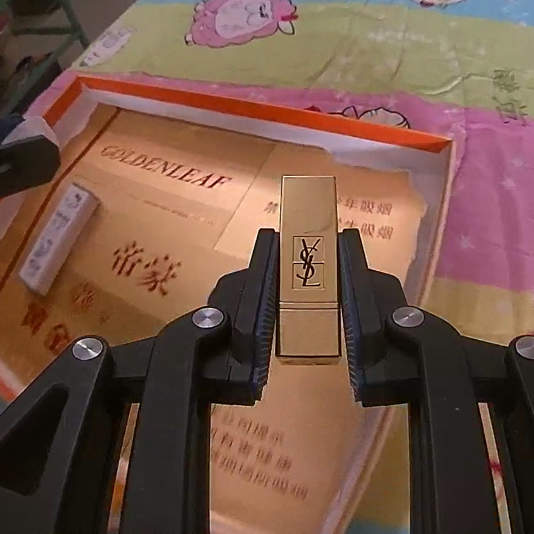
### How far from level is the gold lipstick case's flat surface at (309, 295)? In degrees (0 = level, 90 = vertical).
7 degrees

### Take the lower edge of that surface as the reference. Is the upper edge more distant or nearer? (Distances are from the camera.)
More distant

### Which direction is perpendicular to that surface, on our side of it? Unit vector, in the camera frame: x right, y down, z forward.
(-0.17, -0.28, -0.95)

